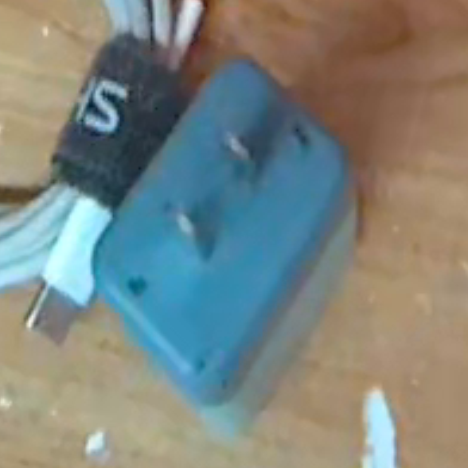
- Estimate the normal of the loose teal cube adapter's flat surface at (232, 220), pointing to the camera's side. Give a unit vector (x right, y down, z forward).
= [-0.11, -0.21, -0.97]
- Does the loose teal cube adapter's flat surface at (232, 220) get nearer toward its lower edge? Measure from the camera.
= yes
